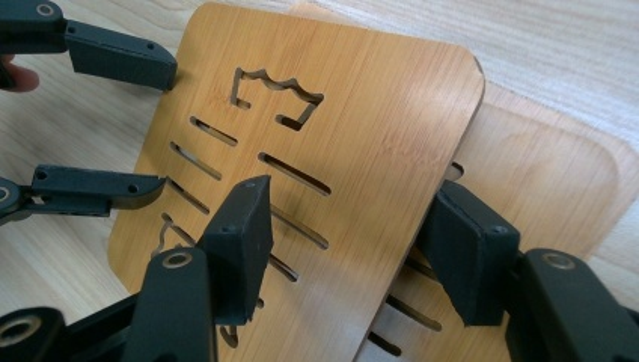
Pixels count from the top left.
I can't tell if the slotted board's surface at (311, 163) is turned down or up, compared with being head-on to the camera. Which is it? up
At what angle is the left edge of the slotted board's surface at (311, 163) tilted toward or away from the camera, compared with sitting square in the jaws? 30 deg away from the camera
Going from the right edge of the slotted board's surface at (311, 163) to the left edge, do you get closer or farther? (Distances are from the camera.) farther
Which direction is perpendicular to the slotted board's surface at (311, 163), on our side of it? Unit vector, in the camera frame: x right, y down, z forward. (-0.49, -0.12, -0.86)
